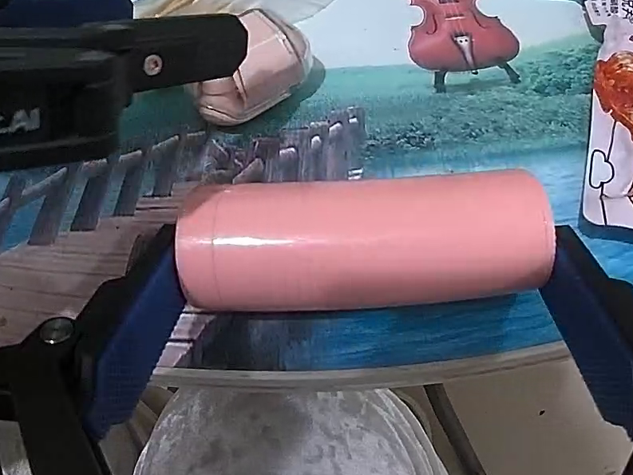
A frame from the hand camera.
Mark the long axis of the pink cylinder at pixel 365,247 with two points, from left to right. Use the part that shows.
175,254 and 553,224

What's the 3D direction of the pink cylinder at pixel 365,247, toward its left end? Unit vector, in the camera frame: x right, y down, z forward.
(-0.99, 0.07, 0.11)

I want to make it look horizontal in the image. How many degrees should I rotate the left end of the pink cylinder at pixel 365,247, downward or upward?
Turn it 5° upward

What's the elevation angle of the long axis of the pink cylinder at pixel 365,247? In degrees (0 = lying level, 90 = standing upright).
3°

